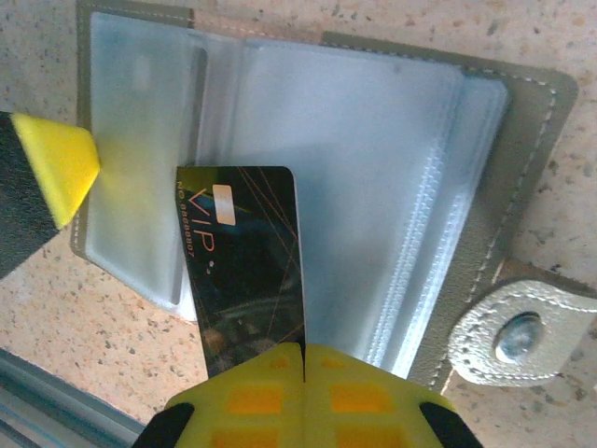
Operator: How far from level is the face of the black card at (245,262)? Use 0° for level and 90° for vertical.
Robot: 3°
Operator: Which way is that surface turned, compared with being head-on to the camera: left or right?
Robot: Left
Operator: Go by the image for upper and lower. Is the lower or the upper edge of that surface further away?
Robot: Lower
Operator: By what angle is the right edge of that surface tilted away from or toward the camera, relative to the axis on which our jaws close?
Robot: Toward by 29°
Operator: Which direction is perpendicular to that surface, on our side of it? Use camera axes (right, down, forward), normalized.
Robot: x=-0.50, y=0.16, z=-0.85
